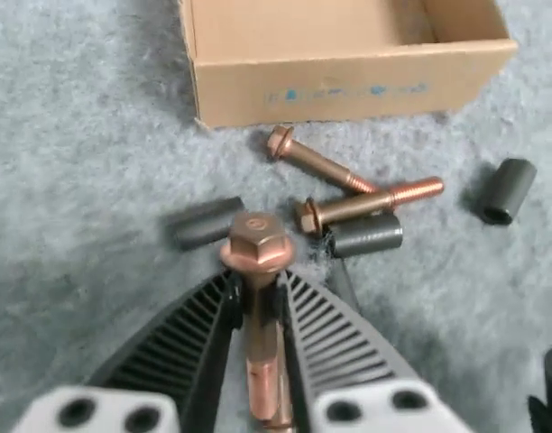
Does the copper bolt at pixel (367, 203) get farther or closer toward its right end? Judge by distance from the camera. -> Farther
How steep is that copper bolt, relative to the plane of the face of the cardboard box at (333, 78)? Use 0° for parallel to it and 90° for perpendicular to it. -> 9°
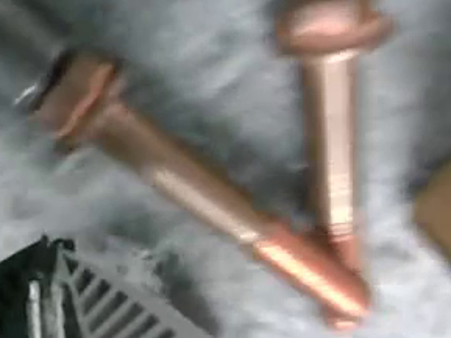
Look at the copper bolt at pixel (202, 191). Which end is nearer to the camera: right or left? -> Left
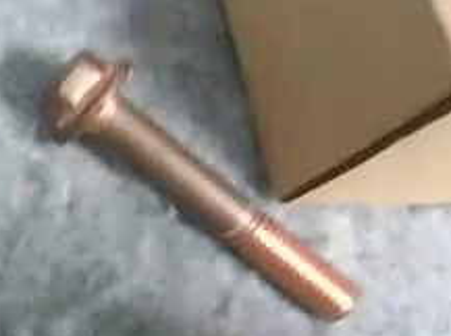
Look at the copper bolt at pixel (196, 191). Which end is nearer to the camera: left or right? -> Left
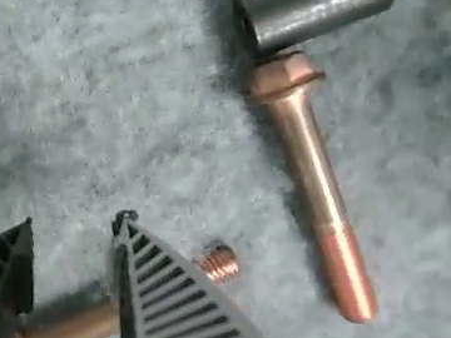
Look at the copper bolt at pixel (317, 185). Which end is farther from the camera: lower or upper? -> Lower
